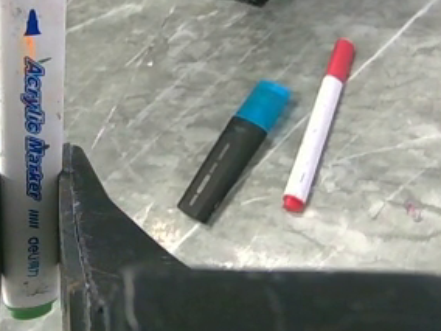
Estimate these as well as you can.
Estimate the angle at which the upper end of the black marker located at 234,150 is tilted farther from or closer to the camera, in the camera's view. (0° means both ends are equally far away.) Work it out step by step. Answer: Ends: upper 278,83; lower 191,216
Axis, lower to upper (right, down, forward): (0.54, -0.83, 0.16)
Result: 11 degrees farther.
